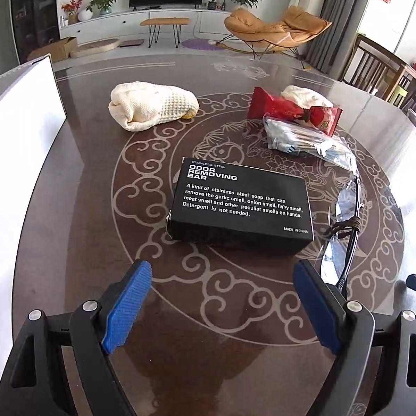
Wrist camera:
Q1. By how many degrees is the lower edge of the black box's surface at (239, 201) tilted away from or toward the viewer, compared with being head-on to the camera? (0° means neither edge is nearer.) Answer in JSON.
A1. {"direction": "toward", "degrees": 32}

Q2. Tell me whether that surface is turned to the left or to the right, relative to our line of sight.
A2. Right.

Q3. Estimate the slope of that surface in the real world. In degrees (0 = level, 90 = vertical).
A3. 1 degree.

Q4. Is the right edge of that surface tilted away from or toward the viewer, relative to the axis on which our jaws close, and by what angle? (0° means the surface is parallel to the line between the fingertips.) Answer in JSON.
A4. {"direction": "away", "degrees": 7}

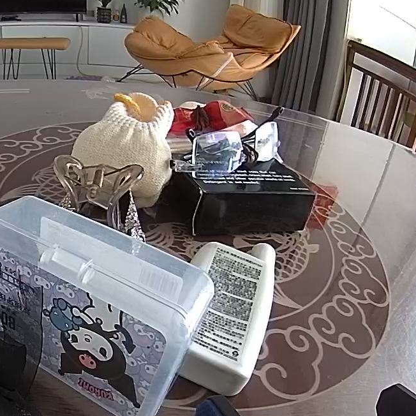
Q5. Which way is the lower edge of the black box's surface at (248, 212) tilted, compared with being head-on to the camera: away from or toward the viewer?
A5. Away.

